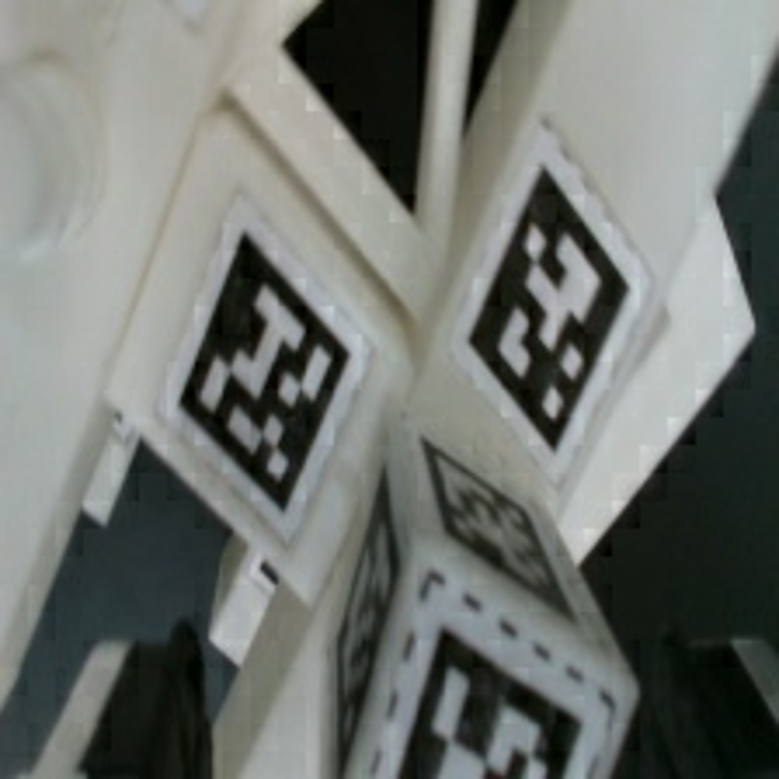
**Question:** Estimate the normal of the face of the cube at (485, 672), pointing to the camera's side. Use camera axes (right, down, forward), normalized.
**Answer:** x=0.07, y=0.28, z=-0.96

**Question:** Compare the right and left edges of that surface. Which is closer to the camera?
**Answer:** Left

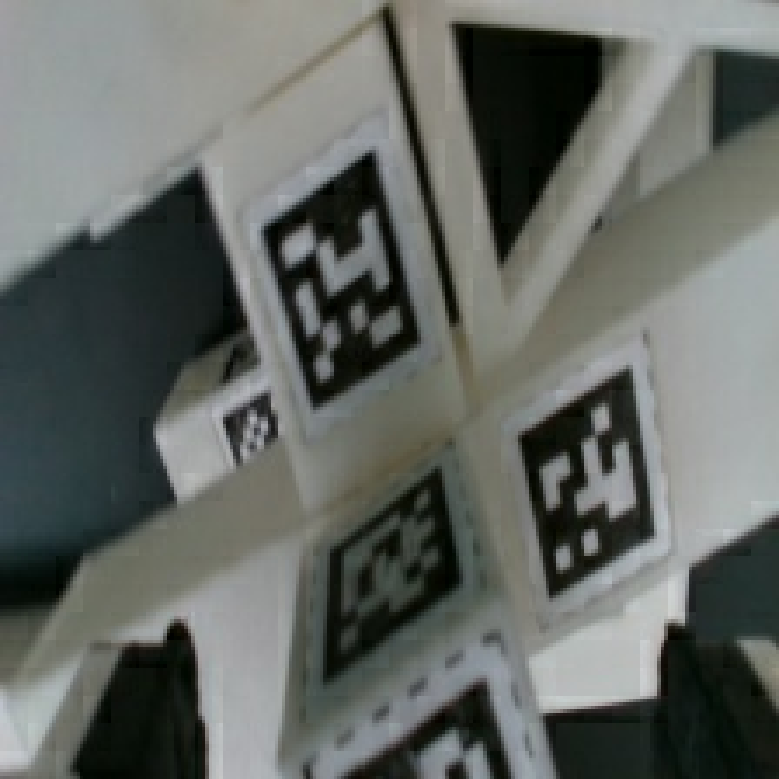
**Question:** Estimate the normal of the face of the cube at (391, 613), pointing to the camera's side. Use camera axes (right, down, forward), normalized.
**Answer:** x=-0.40, y=-0.85, z=-0.33

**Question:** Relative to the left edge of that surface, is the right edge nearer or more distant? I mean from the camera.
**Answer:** Nearer

